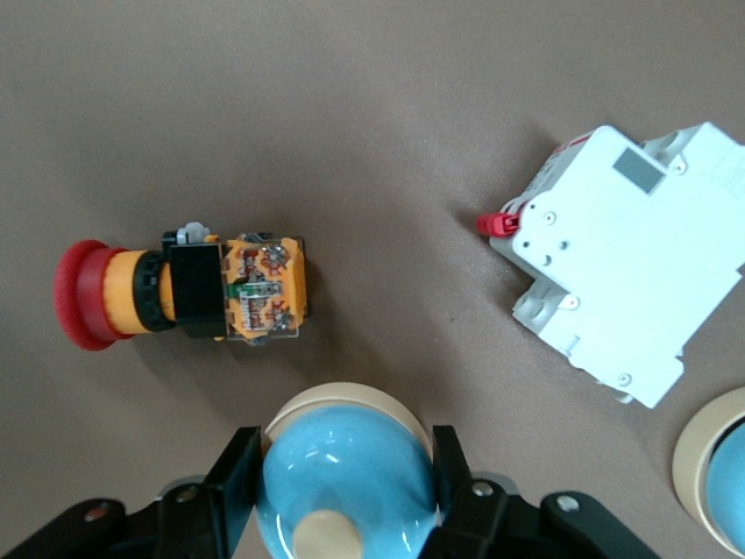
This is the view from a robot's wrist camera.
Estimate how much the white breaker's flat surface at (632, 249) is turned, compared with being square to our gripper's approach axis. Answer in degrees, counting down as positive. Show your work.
Normal (right, down, forward): [-0.06, 0.12, -0.99]
Fingers: [0.00, -0.11, 0.99]
Result: 0
